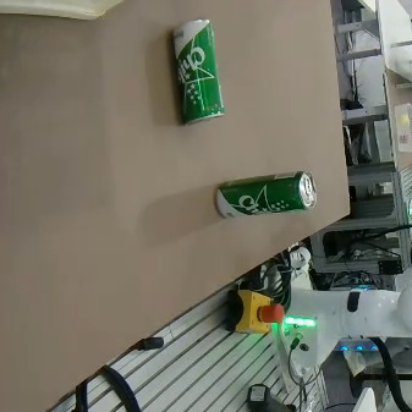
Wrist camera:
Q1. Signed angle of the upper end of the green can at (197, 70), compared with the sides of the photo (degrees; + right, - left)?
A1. -8

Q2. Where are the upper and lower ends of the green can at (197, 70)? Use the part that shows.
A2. (191, 21) and (204, 120)

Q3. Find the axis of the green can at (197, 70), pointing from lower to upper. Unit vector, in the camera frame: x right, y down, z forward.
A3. [-0.23, -0.97, -0.12]

